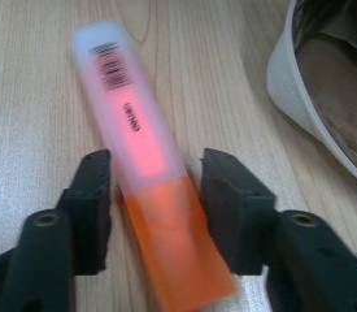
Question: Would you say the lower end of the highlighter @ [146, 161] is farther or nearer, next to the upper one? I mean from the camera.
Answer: Nearer

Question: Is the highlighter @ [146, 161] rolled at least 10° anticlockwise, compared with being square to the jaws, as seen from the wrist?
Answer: Yes

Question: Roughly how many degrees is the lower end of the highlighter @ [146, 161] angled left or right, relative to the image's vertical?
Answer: 21° right

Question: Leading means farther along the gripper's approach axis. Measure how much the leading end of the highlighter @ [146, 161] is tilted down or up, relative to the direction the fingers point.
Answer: 52° up

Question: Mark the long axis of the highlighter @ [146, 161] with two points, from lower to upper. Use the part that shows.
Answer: [201, 306] and [93, 22]

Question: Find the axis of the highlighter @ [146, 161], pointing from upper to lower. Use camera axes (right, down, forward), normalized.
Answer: [0.37, 0.89, -0.26]

